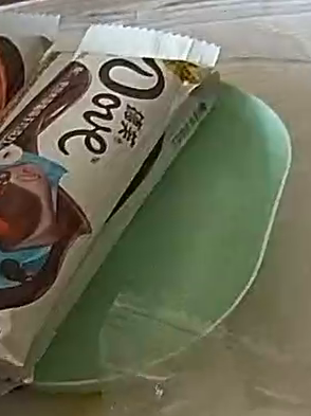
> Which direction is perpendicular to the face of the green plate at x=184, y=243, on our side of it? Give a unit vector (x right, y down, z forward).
(-0.10, -0.71, -0.70)
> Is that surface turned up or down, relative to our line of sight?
Up
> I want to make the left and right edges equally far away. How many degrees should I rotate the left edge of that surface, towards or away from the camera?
Turn it 5 degrees towards the camera
